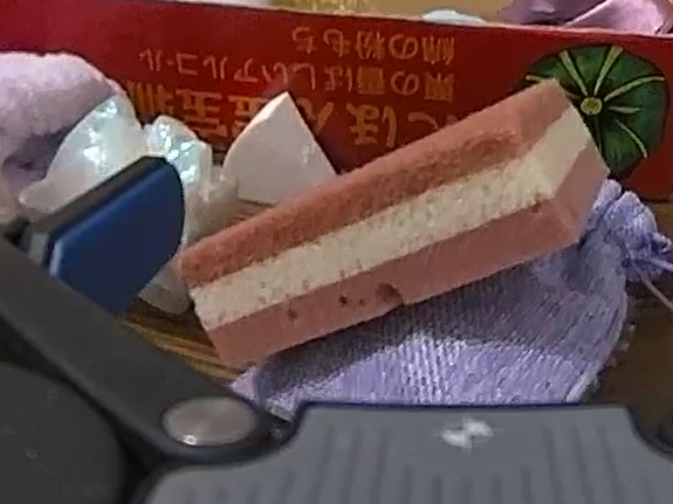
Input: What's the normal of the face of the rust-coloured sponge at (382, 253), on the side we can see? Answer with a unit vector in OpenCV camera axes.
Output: x=-0.35, y=0.33, z=-0.88
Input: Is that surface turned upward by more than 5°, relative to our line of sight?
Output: No
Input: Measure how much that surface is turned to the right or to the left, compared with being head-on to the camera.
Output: Left by 19°
